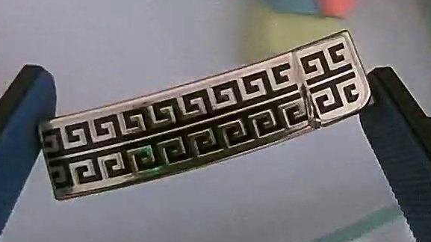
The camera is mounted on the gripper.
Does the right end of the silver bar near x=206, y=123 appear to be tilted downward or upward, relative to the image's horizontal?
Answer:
Upward.
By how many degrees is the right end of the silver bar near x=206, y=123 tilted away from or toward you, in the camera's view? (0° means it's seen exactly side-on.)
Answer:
Away from me by 1 deg.
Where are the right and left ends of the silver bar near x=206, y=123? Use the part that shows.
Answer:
x=362, y=64 and x=46, y=166
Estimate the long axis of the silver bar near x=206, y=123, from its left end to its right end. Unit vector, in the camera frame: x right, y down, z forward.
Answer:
x=0.95, y=-0.32, z=0.03
